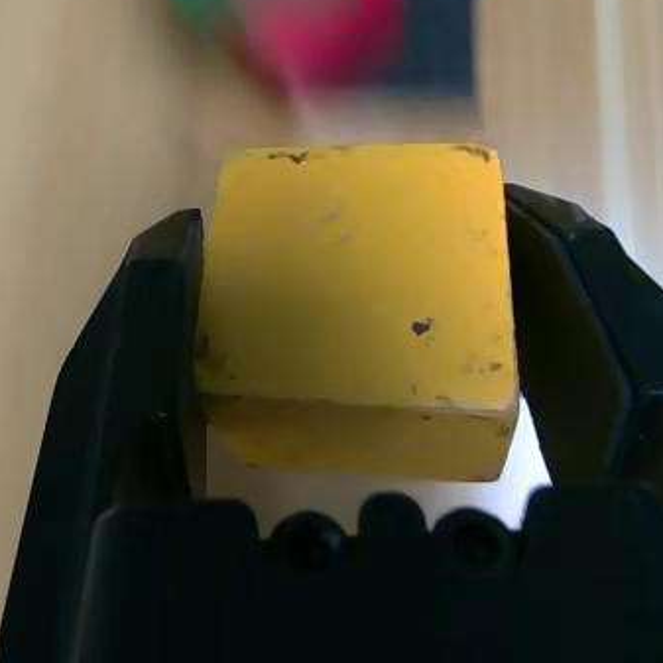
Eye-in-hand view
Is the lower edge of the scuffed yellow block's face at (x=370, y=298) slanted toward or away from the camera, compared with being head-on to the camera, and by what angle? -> toward by 23°
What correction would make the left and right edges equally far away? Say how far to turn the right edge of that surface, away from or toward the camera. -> turn it away from the camera by 2°
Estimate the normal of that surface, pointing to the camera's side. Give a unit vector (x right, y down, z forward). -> x=-0.08, y=-0.34, z=-0.94
